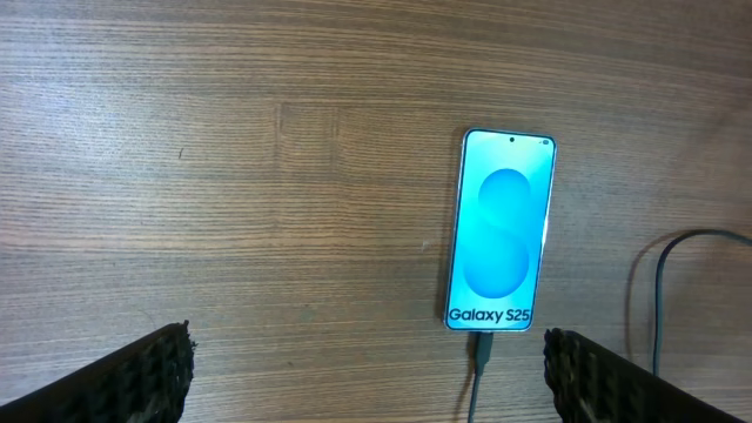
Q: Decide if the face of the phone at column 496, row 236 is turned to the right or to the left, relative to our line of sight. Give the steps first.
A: Normal (right, down, forward): [0.14, 0.13, -0.98]
Result: To the right.
